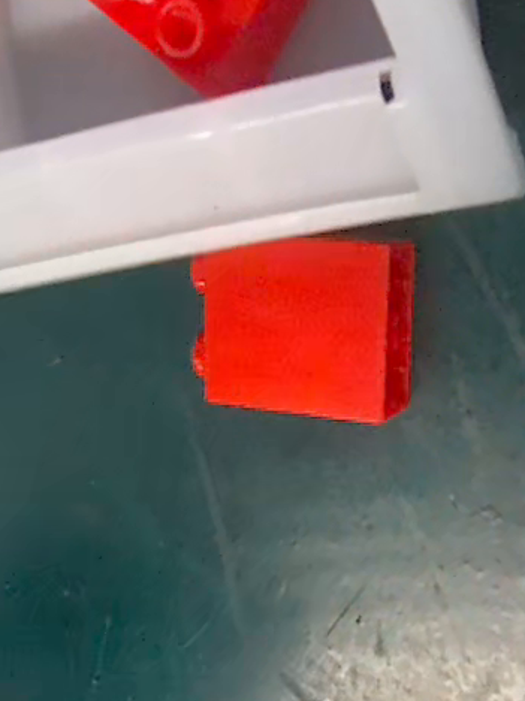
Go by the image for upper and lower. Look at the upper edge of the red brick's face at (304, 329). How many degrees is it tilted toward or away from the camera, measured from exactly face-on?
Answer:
8 degrees toward the camera
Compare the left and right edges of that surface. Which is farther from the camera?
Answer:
the left edge
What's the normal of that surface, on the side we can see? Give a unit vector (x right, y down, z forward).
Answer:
(-0.43, 0.14, -0.89)
